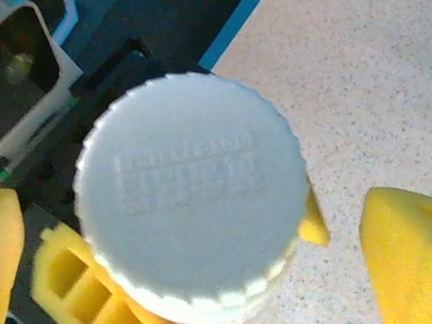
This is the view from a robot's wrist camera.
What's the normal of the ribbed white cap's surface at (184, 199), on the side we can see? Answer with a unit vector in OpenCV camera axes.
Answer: (0.04, -0.32, -0.95)
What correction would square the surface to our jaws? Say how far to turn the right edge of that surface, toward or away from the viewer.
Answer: 0°
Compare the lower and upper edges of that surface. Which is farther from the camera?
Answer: upper
